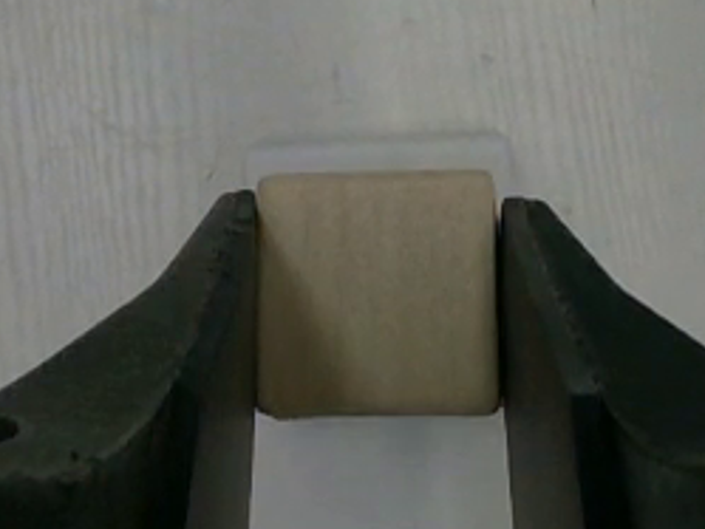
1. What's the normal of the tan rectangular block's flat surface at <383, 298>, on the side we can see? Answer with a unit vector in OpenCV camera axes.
x=-0.02, y=0.05, z=-1.00
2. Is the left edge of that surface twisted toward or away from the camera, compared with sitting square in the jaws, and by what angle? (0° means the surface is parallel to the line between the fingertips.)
1 deg toward
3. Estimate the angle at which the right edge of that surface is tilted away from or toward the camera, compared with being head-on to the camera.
0 deg
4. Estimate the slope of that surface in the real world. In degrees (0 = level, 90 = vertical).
7 deg
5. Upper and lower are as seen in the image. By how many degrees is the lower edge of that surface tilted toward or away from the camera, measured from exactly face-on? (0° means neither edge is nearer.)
4 deg away
